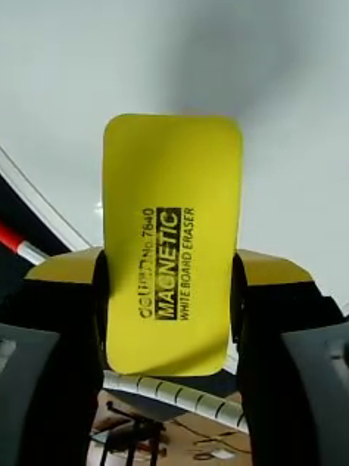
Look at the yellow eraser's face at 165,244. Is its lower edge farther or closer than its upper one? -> Farther.
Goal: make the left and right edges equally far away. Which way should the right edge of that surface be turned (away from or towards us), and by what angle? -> Turn it towards us by 2°.
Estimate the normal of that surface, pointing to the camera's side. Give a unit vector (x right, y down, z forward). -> x=0.05, y=0.26, z=-0.96
